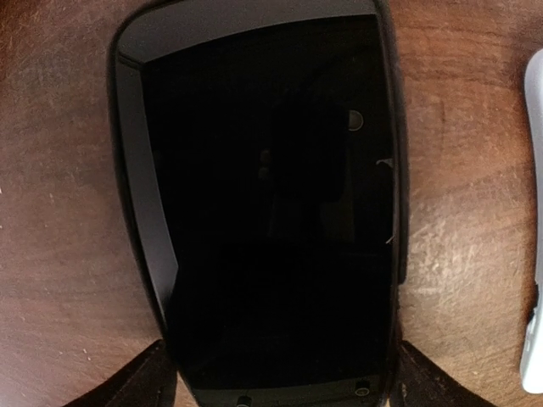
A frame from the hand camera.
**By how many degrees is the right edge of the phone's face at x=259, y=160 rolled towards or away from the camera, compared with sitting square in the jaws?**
6 deg towards

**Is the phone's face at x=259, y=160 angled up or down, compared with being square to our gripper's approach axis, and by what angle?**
9 deg up

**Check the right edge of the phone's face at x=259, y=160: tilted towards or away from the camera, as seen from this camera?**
Towards

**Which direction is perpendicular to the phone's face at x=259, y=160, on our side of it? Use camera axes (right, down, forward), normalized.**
x=-0.14, y=0.23, z=-0.96

